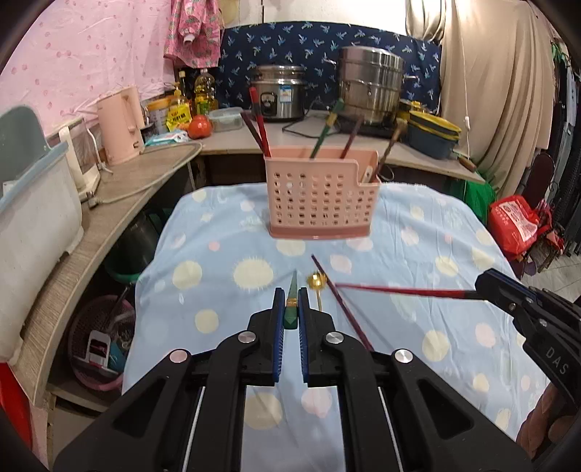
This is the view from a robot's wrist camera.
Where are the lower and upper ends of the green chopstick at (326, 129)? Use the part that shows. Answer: (310, 159) and (342, 99)
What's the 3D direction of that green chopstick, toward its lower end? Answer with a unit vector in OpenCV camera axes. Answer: [-0.37, 0.65, 0.66]
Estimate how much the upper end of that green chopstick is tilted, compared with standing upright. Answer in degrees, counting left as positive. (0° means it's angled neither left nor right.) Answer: -22
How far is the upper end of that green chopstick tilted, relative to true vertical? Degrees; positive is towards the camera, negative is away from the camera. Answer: -1
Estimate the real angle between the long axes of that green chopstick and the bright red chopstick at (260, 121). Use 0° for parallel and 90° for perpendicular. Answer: 31 degrees
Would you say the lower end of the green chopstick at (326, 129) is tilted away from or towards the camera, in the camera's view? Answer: away from the camera
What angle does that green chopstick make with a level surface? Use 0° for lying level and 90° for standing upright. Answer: 68 degrees
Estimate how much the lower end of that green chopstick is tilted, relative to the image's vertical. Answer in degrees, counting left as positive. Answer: 28
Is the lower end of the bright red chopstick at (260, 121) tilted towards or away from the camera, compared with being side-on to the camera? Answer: away from the camera
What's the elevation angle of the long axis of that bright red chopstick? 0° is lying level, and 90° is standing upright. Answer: 80 degrees
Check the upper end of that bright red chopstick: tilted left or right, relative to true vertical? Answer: left
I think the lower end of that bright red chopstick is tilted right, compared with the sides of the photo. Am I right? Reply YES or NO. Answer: YES
